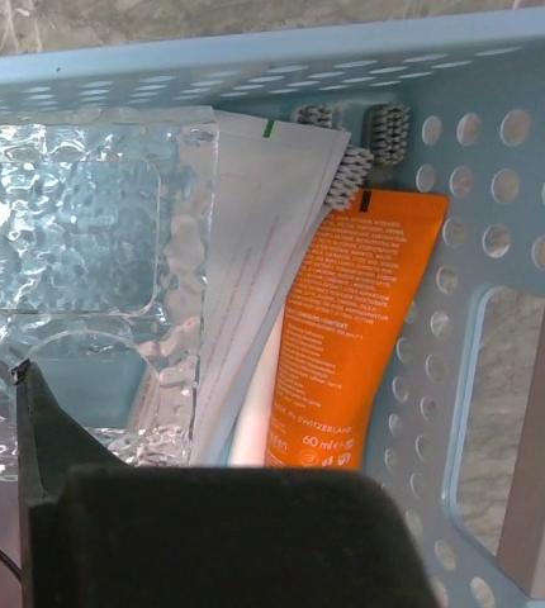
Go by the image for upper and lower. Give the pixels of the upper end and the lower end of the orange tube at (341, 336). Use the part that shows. (384, 186) and (299, 479)
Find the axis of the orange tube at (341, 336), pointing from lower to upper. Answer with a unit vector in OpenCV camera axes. x=0.23, y=-0.96, z=-0.15
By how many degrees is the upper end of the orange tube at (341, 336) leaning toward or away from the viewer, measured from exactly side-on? Toward by 11 deg
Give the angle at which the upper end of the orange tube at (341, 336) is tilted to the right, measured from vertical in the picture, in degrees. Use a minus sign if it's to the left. 16
